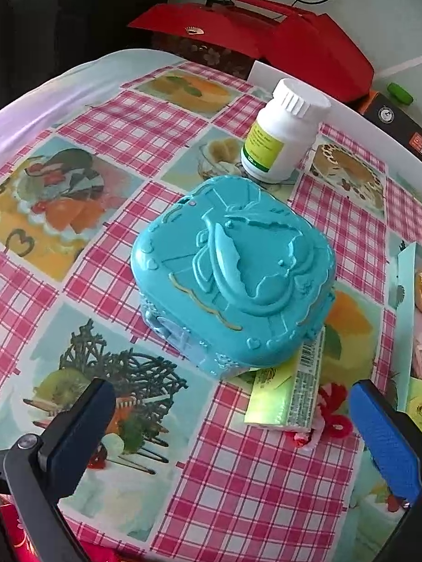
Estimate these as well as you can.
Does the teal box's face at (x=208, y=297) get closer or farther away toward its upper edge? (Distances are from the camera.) farther away
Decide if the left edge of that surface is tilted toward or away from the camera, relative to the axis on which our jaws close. toward the camera
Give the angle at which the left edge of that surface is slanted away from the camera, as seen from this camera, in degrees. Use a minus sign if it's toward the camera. -9
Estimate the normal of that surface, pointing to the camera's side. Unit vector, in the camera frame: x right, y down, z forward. (0.16, -0.38, -0.91)
